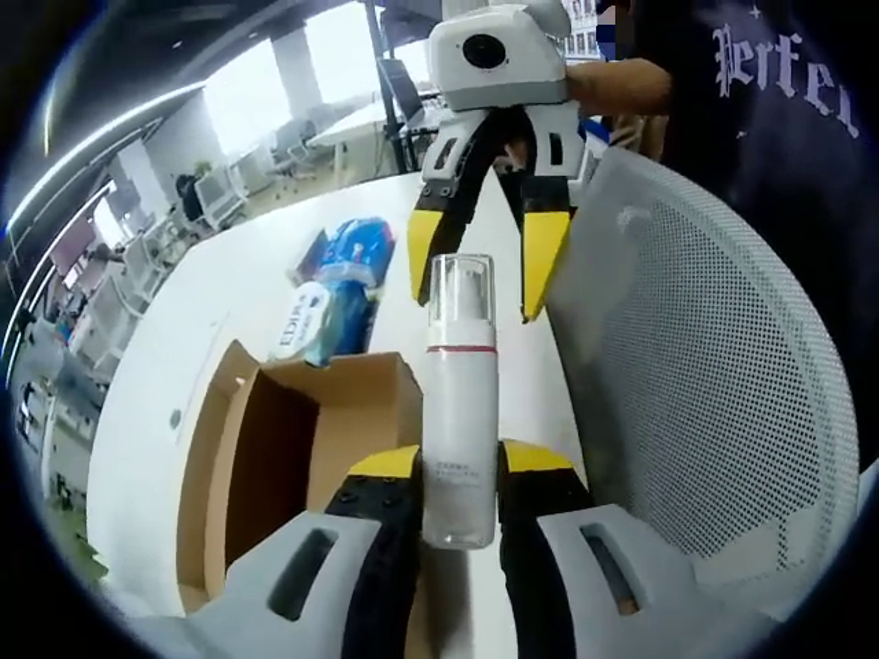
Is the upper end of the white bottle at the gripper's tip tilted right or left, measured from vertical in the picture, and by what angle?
0°.

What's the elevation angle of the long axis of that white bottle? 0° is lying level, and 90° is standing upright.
21°.

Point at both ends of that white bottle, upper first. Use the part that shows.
(462, 254) and (461, 548)

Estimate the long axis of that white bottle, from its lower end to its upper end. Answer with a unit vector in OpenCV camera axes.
(0.02, -0.96, 0.29)

